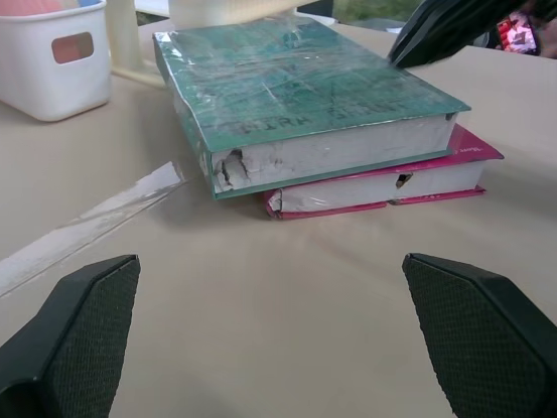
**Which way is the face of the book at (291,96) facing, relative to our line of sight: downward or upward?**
Upward

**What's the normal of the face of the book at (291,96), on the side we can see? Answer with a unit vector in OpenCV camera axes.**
[0.04, -0.80, -0.59]

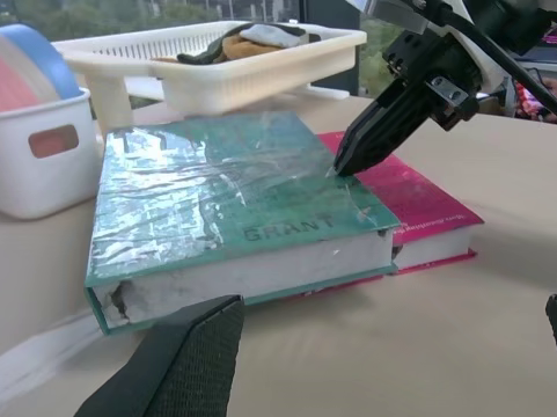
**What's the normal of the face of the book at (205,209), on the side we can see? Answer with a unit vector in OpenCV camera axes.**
[-0.04, -0.90, -0.44]

